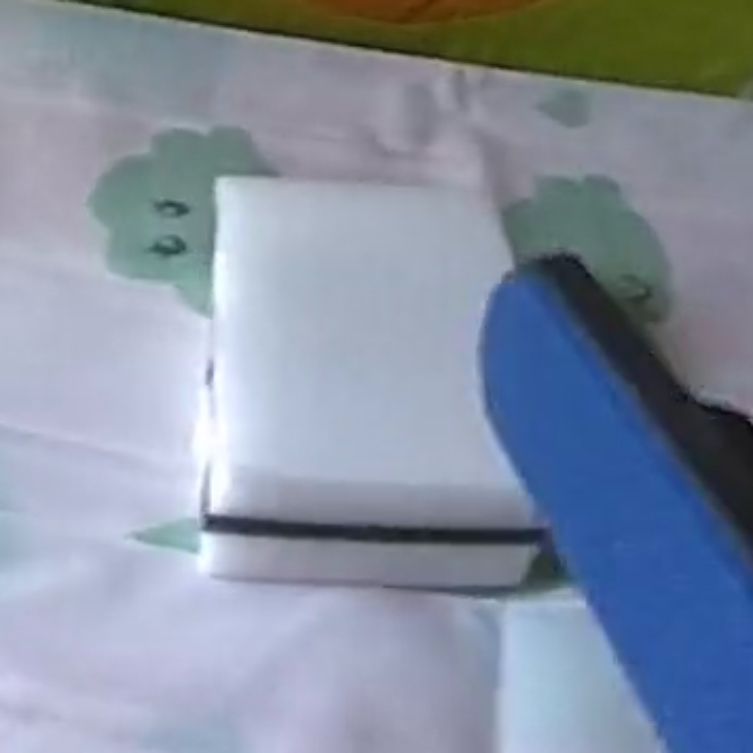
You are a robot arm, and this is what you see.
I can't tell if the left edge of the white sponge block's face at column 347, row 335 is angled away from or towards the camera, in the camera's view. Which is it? towards
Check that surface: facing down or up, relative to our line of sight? up
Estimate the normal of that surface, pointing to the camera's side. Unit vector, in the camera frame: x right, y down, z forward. x=0.19, y=-0.70, z=-0.68
